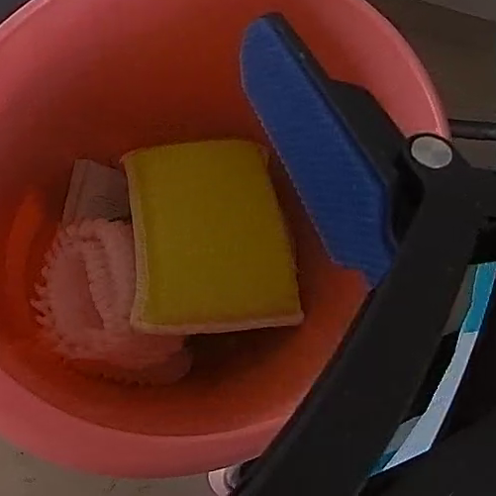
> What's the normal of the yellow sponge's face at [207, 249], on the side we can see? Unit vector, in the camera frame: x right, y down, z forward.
(0.34, -0.36, -0.87)
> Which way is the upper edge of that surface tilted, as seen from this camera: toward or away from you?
Away
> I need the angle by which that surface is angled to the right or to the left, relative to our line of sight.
18° right
